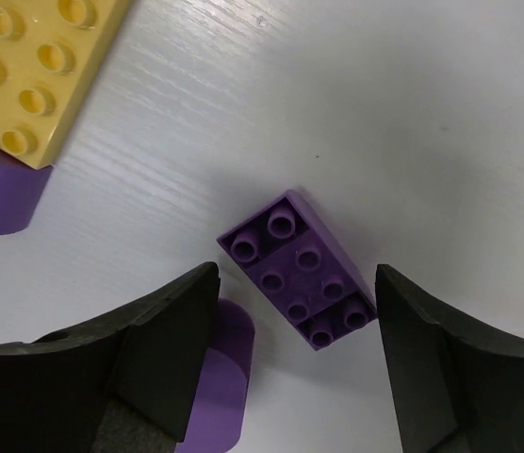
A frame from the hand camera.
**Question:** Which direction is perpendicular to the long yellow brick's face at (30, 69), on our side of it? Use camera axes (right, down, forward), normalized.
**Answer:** x=-0.05, y=0.44, z=-0.89

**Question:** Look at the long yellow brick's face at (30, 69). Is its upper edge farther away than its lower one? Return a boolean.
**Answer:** false

